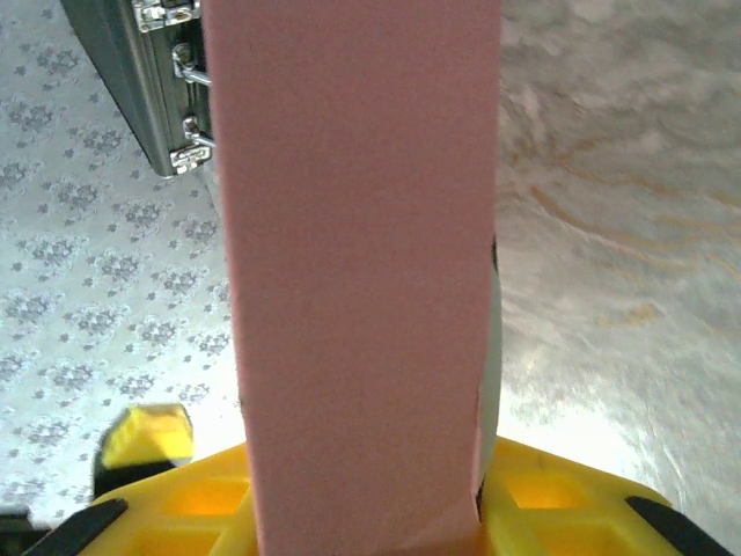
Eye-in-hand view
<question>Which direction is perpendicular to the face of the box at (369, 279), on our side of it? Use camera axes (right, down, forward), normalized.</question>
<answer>[0.10, 0.20, -0.98]</answer>
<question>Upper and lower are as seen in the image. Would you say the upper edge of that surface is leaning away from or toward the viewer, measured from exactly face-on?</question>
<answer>toward the viewer</answer>
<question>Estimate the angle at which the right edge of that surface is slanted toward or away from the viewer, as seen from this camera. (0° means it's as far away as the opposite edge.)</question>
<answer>away from the viewer by 6 degrees</answer>
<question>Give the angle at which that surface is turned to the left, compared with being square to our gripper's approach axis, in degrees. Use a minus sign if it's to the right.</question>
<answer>-6</answer>
